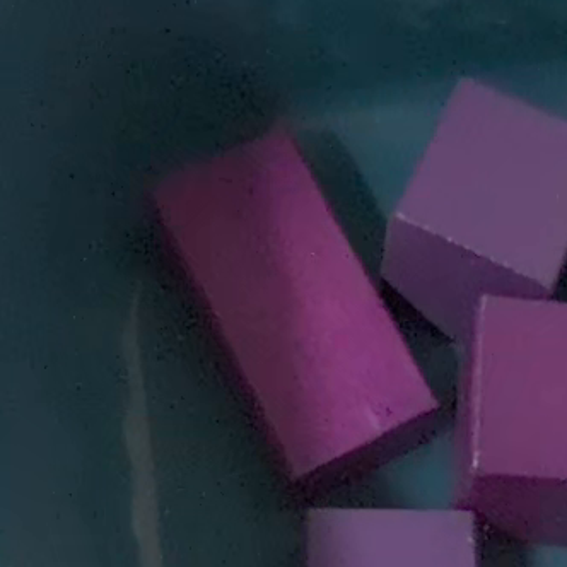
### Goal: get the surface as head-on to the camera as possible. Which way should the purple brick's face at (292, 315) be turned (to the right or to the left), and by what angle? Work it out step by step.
Normal (right, down, forward): (-0.02, -0.49, -0.87)
Result: turn it right by 1 degree

